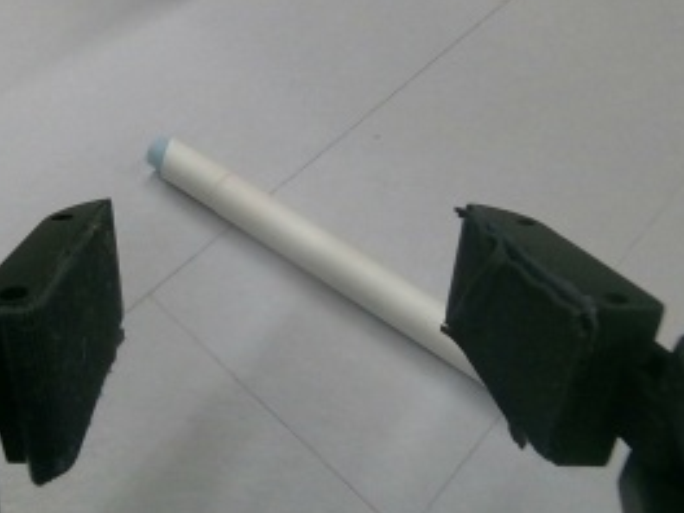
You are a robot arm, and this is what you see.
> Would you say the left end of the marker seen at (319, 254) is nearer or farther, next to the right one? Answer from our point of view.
farther
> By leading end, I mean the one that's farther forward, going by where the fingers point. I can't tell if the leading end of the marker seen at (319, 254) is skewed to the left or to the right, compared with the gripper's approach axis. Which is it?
left
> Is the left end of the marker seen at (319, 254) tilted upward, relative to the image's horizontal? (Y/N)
Y
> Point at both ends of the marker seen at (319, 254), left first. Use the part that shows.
(150, 146) and (495, 367)
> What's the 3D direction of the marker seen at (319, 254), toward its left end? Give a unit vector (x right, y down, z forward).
x=-0.82, y=-0.53, z=0.19
